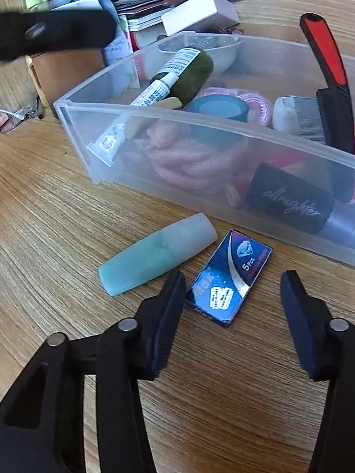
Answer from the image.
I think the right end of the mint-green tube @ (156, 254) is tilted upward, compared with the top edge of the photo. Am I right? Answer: yes
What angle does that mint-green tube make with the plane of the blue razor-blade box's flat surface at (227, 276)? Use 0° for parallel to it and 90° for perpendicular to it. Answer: 6°
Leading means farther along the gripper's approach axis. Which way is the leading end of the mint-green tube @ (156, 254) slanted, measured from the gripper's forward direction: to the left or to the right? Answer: to the right
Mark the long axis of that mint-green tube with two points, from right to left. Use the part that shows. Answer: (212, 223) and (102, 285)
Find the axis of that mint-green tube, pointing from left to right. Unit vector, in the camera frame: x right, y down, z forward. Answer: (0.86, -0.48, 0.17)
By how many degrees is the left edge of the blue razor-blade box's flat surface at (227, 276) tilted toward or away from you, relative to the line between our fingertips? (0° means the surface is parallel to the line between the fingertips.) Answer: away from me by 1°
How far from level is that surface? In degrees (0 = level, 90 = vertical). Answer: 5°
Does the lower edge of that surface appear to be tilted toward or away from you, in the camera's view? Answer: toward me
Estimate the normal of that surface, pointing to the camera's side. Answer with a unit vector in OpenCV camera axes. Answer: (-0.20, -0.45, -0.87)
